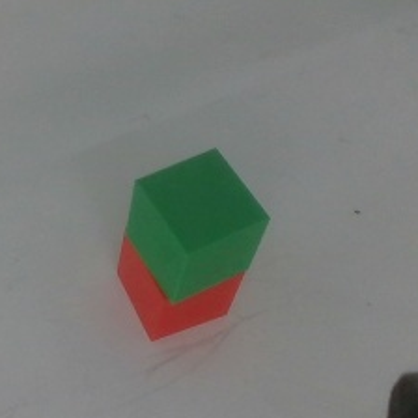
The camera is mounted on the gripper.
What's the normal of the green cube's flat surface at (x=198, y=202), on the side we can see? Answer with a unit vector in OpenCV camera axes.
(0.15, -0.52, -0.84)

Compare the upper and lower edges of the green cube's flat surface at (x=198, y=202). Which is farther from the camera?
the upper edge

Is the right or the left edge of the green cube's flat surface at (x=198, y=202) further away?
the right edge

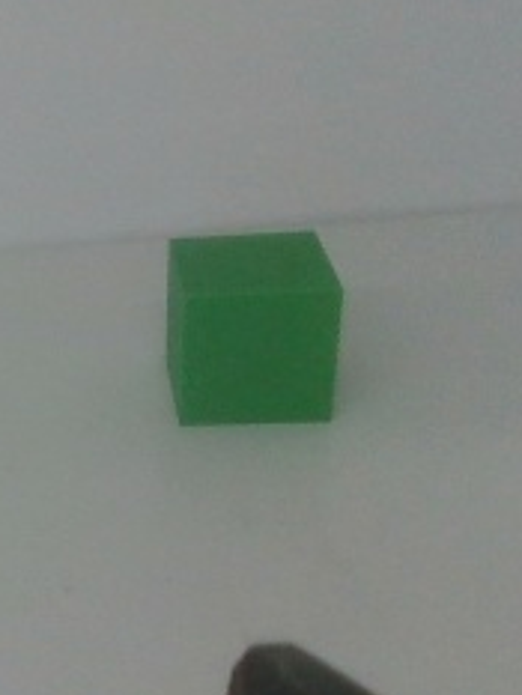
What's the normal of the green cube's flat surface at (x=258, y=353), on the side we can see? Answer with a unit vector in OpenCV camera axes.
(0.13, 0.52, -0.84)

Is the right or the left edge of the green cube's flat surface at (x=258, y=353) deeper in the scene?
the right edge

